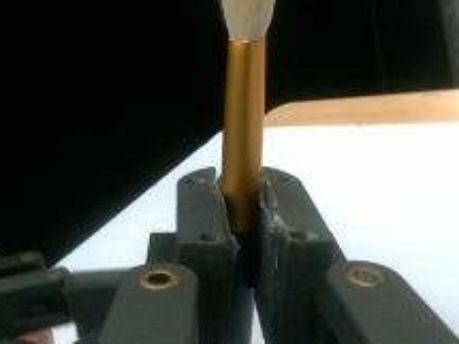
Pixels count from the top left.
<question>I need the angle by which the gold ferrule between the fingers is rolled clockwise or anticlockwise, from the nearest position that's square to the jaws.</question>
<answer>0°</answer>
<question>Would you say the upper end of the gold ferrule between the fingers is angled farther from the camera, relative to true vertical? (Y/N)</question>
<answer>Y</answer>
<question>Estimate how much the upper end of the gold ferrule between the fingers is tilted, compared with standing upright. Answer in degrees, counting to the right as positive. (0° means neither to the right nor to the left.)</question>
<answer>26</answer>
